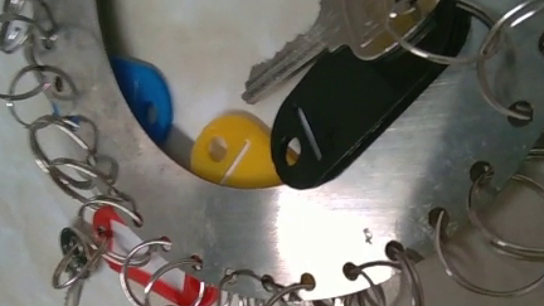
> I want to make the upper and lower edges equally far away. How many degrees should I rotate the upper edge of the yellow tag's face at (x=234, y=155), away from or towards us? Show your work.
Normal (right, down, forward): x=-0.54, y=-0.02, z=-0.84
Result: Turn it 1 degree towards us
